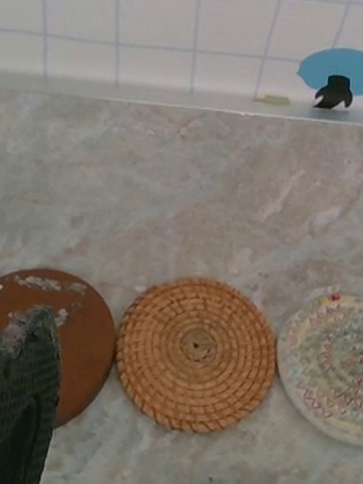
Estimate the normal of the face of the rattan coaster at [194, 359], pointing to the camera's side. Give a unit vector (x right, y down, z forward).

x=0.08, y=-0.59, z=-0.80

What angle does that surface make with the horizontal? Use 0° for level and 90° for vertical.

2 deg

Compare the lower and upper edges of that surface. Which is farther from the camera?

upper

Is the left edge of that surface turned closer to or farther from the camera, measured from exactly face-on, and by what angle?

closer by 6 deg

